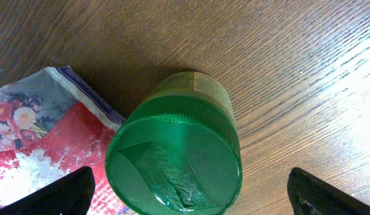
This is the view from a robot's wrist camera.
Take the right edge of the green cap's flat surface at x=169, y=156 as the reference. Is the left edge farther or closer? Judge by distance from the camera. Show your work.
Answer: Normal (right, down, forward): [-0.16, 0.36, -0.92]
Result: Farther
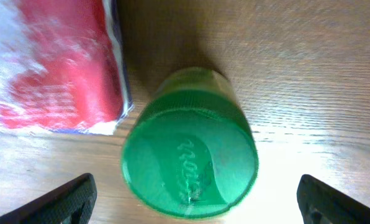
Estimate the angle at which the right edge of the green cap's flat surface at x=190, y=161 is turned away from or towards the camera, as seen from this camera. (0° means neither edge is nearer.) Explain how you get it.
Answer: Normal (right, down, forward): [-0.06, 0.27, -0.96]
Result: Towards by 2°
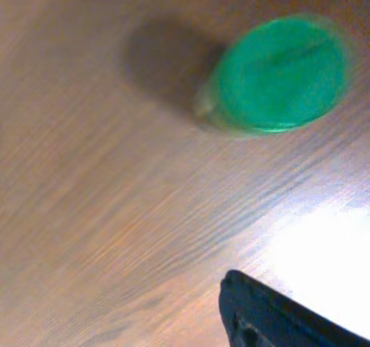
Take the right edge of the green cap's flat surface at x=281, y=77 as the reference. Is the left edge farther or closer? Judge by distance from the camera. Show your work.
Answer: Normal (right, down, forward): [0.13, 0.04, -0.99]
Result: Closer
